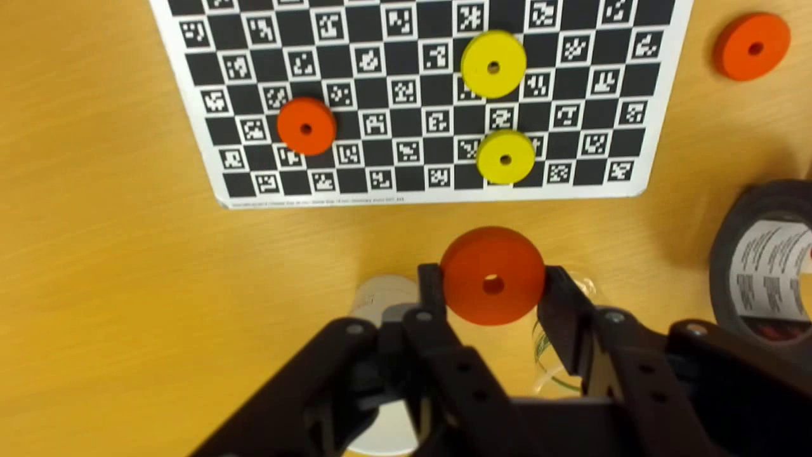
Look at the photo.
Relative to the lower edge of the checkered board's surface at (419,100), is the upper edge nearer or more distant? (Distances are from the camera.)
Nearer.
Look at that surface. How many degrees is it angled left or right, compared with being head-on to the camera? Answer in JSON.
{"direction": "left", "degrees": 1}
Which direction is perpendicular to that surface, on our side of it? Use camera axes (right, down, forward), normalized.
x=-0.04, y=0.55, z=-0.83
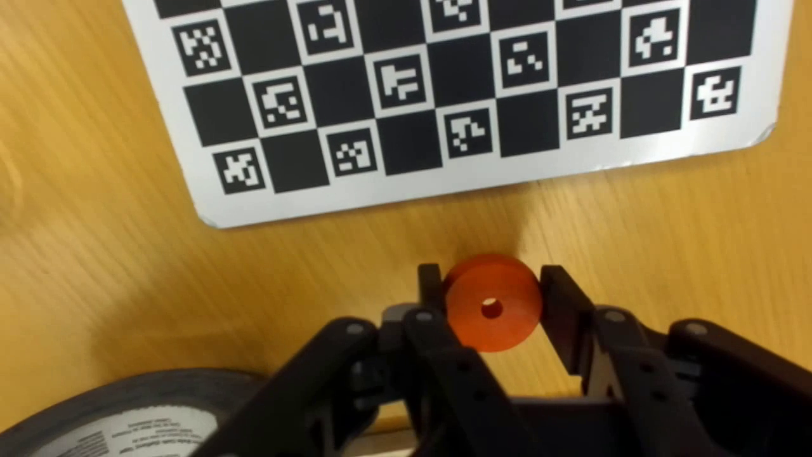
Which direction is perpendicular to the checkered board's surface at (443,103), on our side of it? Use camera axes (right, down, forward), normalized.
x=-0.01, y=0.37, z=-0.93
